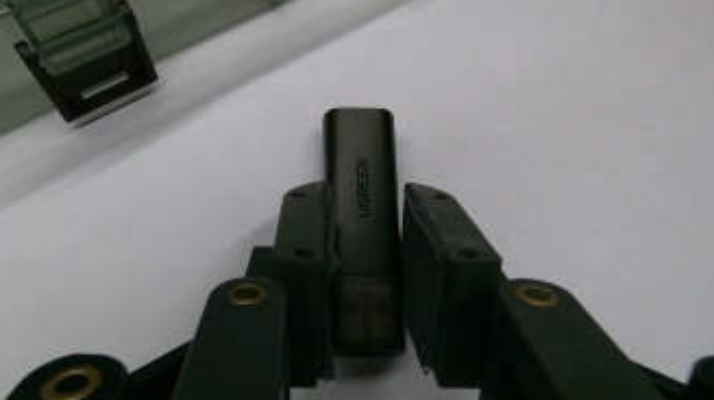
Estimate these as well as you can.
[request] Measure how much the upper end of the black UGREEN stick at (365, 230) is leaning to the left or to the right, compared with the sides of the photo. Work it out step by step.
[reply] Ends: upper (357, 108); lower (374, 354)
Result: Left by 4 degrees.
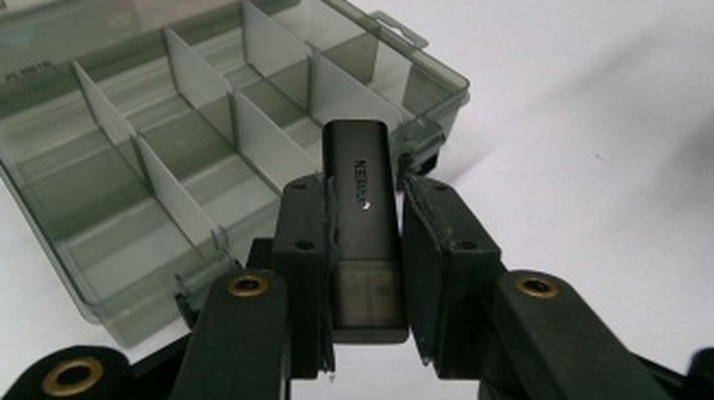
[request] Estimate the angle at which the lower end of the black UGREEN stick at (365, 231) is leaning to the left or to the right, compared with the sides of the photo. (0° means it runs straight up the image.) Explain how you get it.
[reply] Ends: lower (374, 343); upper (356, 120)
Result: Right by 4 degrees.
